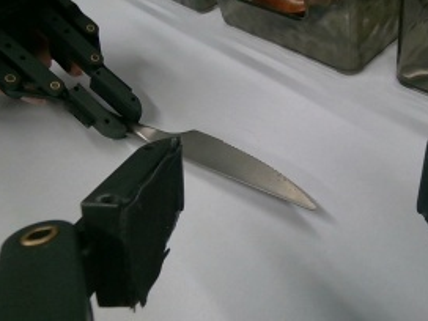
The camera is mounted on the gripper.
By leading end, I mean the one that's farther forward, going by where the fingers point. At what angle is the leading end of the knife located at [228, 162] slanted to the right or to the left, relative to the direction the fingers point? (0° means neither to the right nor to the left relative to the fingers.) 54 degrees left
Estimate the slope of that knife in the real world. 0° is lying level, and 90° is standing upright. 0 degrees
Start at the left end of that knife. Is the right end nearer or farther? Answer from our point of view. nearer
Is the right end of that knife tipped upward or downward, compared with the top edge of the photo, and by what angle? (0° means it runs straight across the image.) 24 degrees down
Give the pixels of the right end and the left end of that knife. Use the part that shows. [319, 202] and [135, 119]
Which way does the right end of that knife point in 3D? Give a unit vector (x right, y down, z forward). [0.72, 0.34, -0.61]
